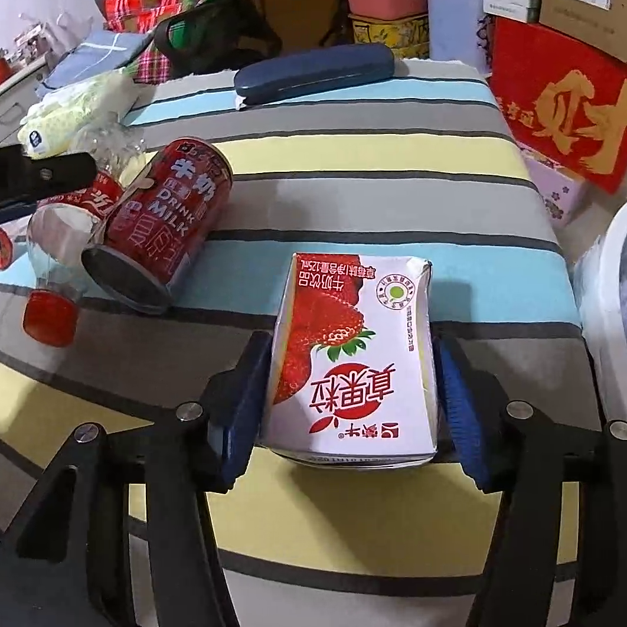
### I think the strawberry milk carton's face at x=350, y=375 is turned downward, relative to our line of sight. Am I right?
no

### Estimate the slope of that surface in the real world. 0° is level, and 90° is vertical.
2 degrees

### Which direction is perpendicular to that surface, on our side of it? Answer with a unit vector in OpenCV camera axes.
x=-0.16, y=-0.54, z=-0.82

